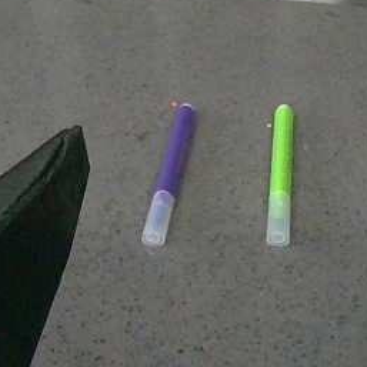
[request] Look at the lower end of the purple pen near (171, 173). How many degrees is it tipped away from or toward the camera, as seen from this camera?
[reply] toward the camera by 42 degrees
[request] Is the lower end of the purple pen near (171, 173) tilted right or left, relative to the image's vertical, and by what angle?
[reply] left by 15 degrees
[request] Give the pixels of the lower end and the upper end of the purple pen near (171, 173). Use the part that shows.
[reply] (152, 246) and (189, 104)
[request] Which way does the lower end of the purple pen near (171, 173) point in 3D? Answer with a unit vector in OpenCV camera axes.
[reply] [-0.16, 0.74, -0.66]
